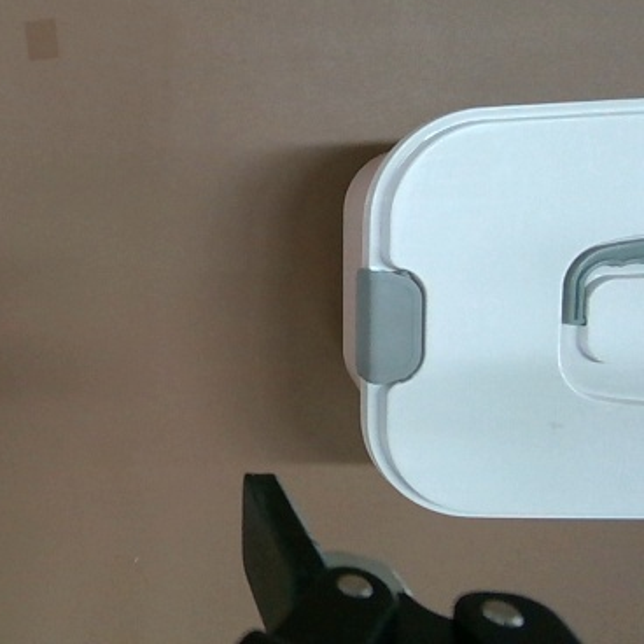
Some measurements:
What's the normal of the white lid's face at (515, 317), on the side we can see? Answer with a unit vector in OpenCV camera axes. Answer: [0.28, 0.26, -0.93]
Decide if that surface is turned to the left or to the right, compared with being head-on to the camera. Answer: Right.
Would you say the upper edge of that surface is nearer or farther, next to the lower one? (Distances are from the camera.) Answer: Nearer.
